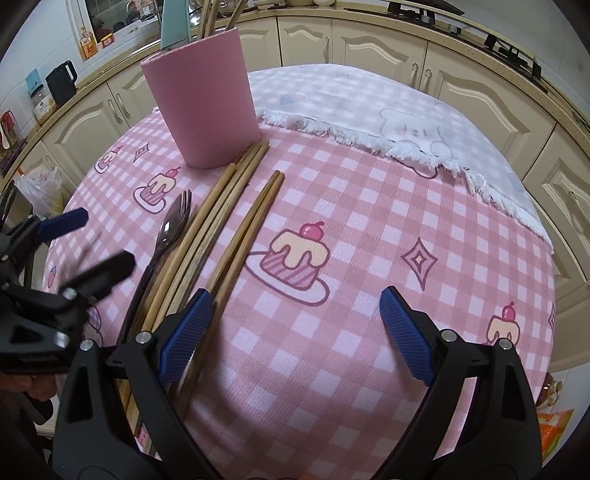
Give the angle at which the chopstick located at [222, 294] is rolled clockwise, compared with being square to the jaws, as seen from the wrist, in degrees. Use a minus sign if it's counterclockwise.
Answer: 23
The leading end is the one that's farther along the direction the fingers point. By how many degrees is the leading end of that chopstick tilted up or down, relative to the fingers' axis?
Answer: 45 degrees up
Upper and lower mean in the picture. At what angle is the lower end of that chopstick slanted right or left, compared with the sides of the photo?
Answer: 22 degrees left
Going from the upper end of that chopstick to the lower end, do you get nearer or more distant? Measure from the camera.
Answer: nearer
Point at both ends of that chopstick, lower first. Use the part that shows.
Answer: [178, 417] and [278, 171]
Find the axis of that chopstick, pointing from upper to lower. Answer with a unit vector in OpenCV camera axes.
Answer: [-0.30, 0.85, -0.43]
